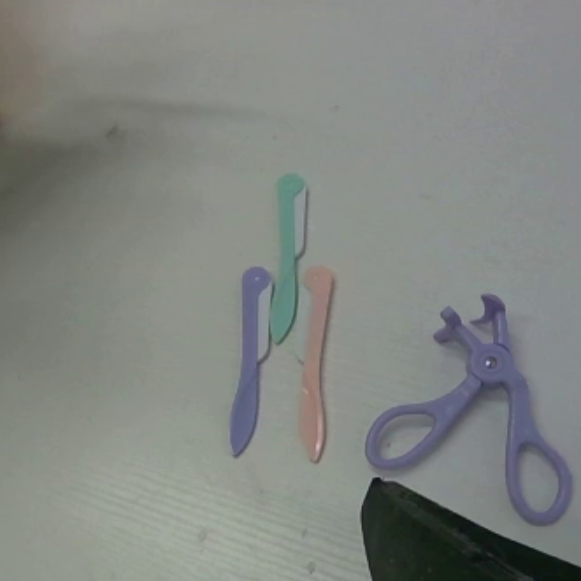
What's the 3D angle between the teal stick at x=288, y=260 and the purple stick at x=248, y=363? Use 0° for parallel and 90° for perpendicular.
3°

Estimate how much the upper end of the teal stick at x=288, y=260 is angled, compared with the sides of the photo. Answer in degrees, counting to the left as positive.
-5

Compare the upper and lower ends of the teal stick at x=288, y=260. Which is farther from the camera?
upper

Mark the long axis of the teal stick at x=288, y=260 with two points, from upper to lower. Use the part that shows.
x=296, y=174 and x=280, y=343

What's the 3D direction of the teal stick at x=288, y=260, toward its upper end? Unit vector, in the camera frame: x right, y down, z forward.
x=0.06, y=-0.85, z=0.52

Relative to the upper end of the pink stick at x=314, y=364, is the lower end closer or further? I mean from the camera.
closer

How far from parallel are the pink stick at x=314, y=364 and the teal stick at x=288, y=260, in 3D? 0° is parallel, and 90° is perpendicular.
2°

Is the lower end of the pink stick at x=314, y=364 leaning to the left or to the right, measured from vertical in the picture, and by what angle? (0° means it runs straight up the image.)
left by 4°

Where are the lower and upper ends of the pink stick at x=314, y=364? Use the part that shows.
x=307, y=460 and x=322, y=267

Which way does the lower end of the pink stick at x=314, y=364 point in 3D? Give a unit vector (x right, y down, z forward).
x=-0.07, y=0.87, z=-0.49

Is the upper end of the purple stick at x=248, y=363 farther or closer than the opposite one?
farther

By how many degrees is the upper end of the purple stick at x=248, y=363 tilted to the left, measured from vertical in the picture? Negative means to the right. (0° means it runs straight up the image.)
-3

